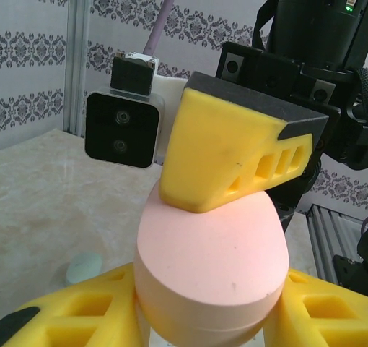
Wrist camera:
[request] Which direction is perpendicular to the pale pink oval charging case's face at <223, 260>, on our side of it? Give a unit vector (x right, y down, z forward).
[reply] (0.11, -0.79, -0.60)
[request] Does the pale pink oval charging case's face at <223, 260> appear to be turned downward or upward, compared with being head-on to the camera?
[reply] Up.
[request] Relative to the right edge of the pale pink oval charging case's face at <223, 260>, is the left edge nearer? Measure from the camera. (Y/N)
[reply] Y
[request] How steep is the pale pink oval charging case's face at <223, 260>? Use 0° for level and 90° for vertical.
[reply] 11 degrees.
